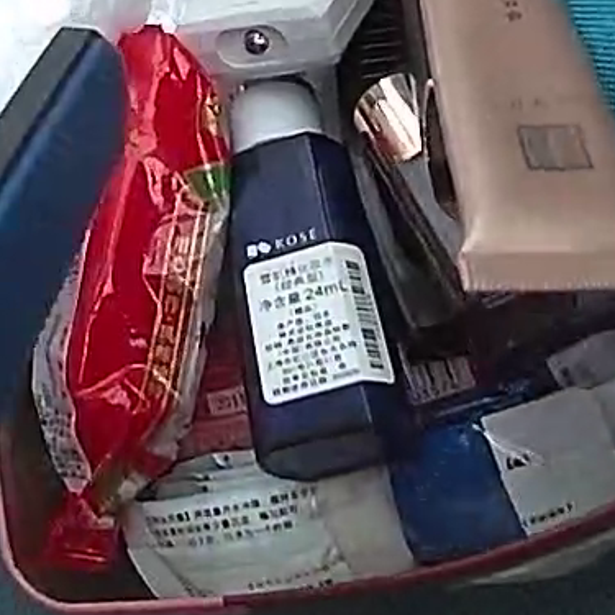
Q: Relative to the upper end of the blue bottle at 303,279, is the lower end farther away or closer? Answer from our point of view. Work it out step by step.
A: Ends: lower 340,476; upper 273,79
Axis, upper to lower (right, down, forward): (0.13, 0.87, -0.48)
Result: closer
